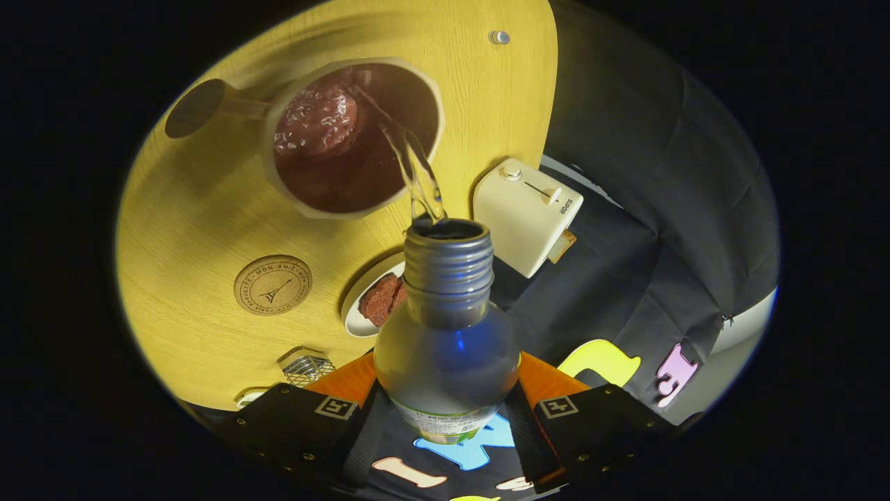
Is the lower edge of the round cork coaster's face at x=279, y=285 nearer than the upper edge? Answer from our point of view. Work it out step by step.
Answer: Normal (right, down, forward): [0.69, 0.57, -0.45]
Result: no
